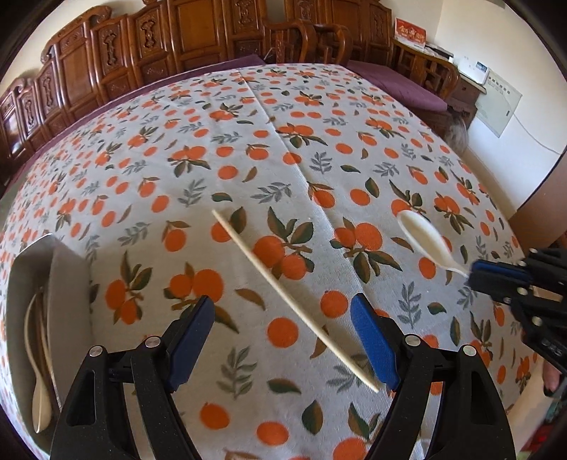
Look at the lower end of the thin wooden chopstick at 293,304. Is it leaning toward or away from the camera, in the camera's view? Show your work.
Ends: lower 378,391; upper 212,209
Axis, upper to lower (right, down, forward): [0.65, 0.65, -0.39]
Result: Toward.
